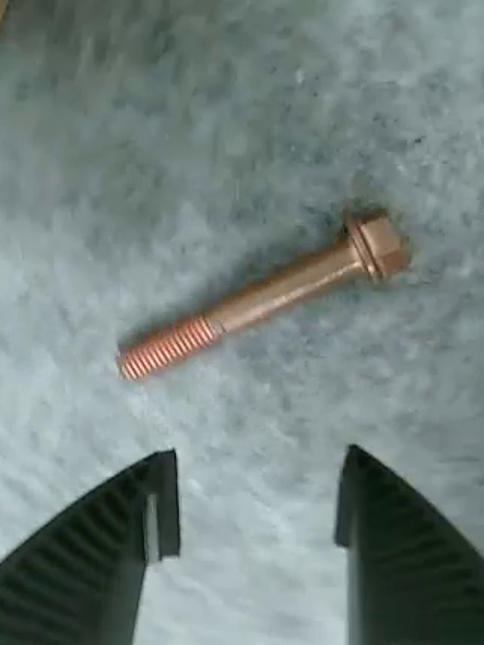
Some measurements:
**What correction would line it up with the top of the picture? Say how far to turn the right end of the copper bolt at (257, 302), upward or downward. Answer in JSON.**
{"turn": "down", "degrees": 27}

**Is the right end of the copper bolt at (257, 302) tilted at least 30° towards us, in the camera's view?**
no

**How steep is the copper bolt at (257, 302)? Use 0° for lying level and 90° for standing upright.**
9°

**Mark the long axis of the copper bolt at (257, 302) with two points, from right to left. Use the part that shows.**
(401, 231) and (120, 371)

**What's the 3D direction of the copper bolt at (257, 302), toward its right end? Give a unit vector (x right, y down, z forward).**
[0.85, -0.42, -0.31]

